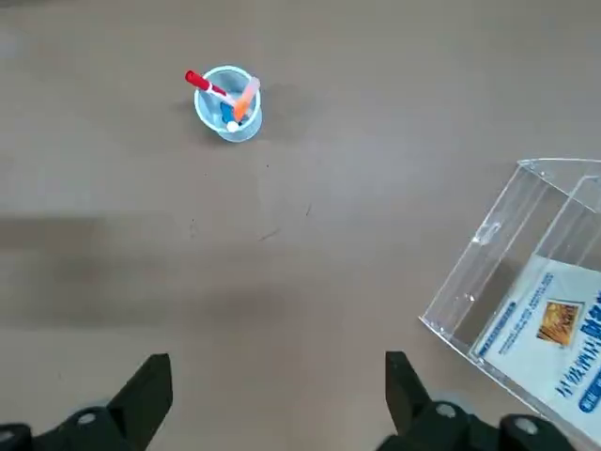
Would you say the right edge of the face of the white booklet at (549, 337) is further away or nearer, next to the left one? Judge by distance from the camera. Nearer
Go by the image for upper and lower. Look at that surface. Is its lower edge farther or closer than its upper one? Closer
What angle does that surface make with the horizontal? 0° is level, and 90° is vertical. 78°
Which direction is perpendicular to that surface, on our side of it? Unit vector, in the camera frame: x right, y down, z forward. (-0.84, -0.48, -0.25)
